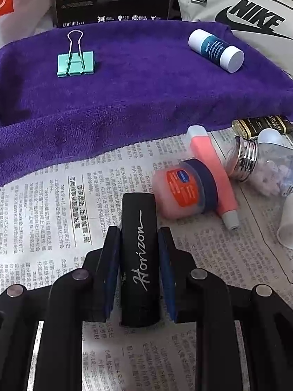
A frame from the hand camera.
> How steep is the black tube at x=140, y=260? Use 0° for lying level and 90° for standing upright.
2°
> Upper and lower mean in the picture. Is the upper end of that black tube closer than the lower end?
no
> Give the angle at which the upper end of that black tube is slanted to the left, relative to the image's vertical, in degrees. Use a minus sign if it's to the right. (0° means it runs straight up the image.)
1
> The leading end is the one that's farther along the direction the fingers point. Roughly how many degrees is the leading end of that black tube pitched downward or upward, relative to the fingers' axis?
upward by 40°
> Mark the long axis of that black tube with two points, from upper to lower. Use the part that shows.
x=138, y=192 and x=141, y=327
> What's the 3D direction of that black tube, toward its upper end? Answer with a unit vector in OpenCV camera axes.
[-0.03, -0.86, 0.51]
